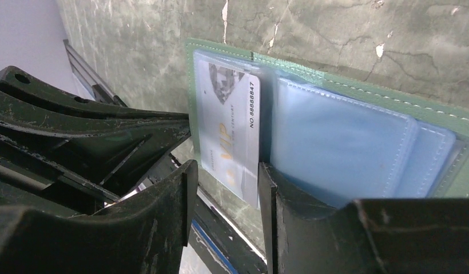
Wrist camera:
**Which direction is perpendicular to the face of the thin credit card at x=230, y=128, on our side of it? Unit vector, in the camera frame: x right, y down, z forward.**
(-0.75, 0.36, -0.55)

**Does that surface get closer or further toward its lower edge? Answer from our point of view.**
Further

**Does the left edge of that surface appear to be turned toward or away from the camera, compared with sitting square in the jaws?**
Away

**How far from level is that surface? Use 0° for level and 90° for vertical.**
2 degrees

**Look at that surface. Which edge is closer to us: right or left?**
Right

